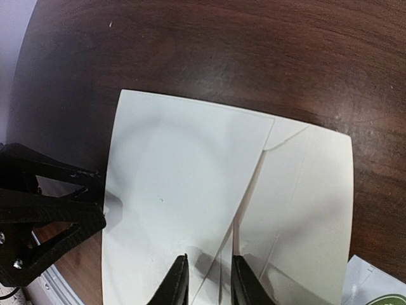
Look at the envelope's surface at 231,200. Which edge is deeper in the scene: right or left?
left
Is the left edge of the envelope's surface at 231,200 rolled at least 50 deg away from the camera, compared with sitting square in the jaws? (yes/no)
no
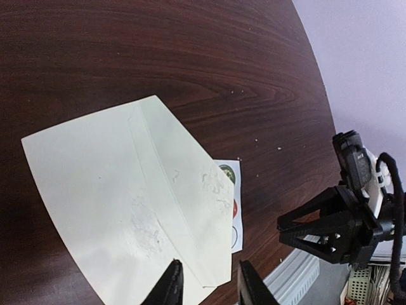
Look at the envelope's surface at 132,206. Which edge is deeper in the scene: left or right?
right
